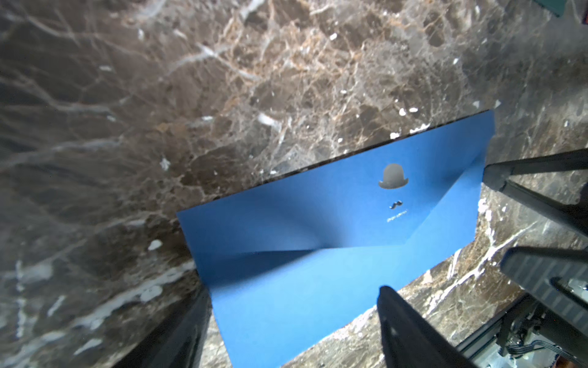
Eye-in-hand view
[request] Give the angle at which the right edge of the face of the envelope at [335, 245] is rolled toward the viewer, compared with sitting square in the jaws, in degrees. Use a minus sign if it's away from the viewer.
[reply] -24
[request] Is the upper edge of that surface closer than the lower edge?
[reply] yep
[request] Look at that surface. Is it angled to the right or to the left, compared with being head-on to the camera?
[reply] right
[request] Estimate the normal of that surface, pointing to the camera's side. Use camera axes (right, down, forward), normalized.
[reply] (0.42, 0.28, -0.86)
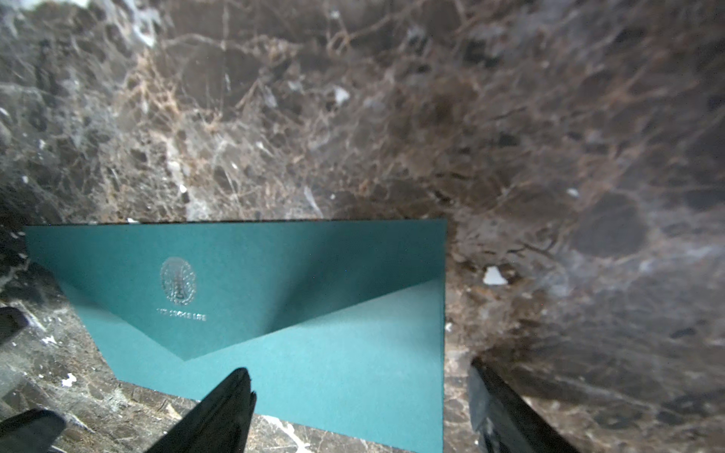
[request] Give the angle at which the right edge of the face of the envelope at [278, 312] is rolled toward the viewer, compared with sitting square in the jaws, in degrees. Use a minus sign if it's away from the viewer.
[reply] 14
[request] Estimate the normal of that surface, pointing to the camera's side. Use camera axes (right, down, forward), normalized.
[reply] (-0.24, 0.37, -0.89)
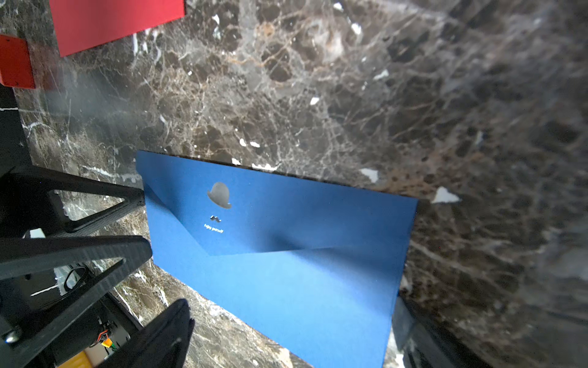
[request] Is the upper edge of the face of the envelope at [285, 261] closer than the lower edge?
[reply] yep
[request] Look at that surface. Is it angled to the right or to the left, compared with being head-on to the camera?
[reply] left
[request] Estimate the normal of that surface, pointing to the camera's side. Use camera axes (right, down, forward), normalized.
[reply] (-0.48, 0.20, -0.85)
